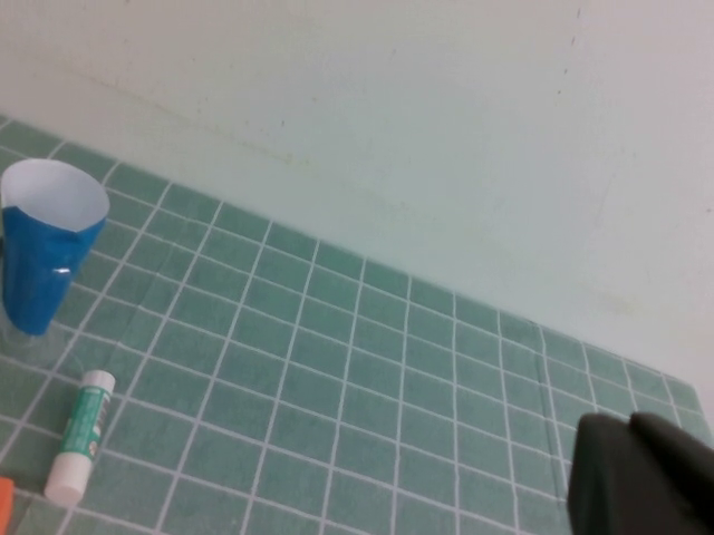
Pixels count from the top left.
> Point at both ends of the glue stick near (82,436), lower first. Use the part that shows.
(60,505) and (102,371)
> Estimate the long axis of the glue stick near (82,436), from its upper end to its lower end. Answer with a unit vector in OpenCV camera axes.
[0.04, 0.66, -0.75]
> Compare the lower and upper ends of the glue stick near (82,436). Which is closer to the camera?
The lower end
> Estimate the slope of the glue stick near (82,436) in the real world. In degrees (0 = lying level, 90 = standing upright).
0 degrees
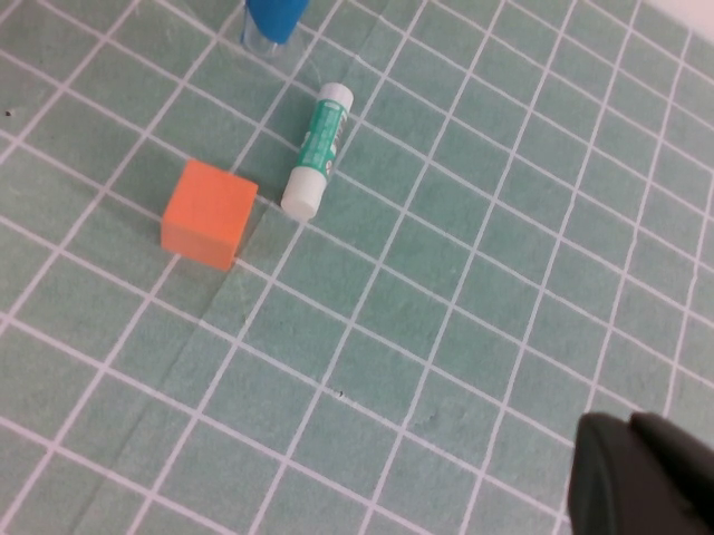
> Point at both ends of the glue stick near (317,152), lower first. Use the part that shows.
(295,218) and (340,84)
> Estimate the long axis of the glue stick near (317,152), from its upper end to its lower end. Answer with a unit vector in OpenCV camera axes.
[-0.24, 0.87, -0.44]
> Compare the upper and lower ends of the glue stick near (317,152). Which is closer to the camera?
The lower end
